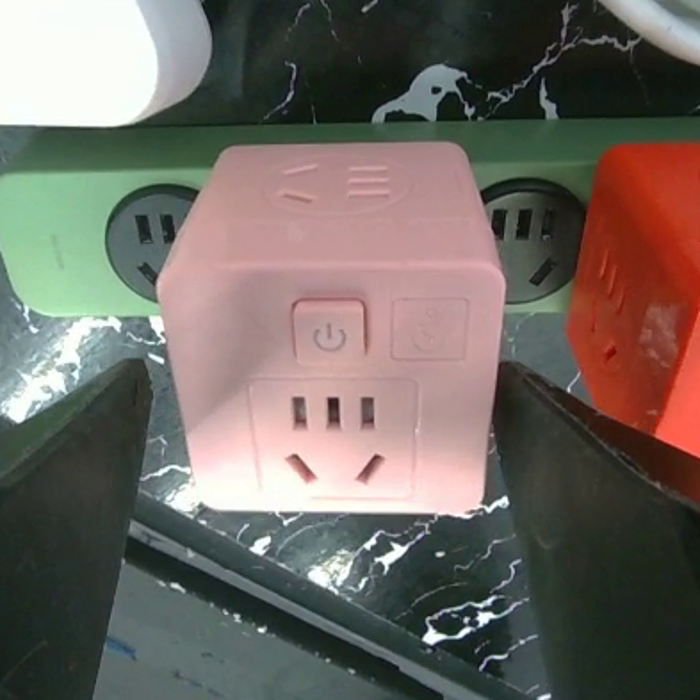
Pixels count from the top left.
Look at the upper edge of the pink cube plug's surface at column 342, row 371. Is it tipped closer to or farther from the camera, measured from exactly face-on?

Closer to the camera.

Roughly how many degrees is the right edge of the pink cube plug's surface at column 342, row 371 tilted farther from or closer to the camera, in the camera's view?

2 degrees closer to the camera.

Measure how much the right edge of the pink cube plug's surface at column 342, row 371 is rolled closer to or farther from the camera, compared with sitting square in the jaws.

2 degrees closer to the camera.

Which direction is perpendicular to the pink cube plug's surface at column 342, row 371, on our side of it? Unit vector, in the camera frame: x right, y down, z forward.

[-0.01, 0.56, -0.83]

